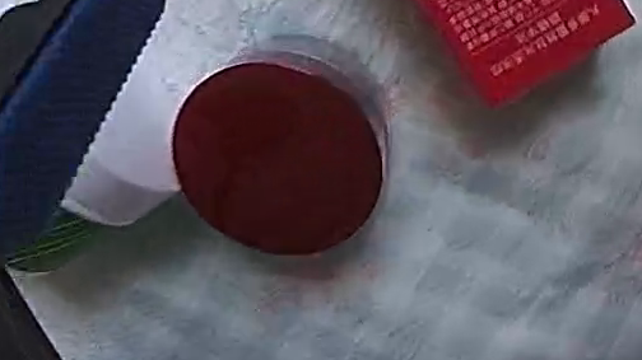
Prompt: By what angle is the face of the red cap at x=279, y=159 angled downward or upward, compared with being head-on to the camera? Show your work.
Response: Normal (right, down, forward): x=-0.15, y=0.36, z=-0.92
Result: 20° down

